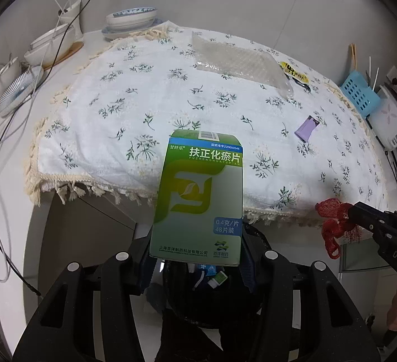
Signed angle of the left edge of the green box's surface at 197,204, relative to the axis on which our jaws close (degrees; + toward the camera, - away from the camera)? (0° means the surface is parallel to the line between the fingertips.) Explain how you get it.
Normal (right, down, forward): [0.06, -0.36, -0.93]
Line between the fingertips: [1.00, 0.01, 0.03]
Result: 2

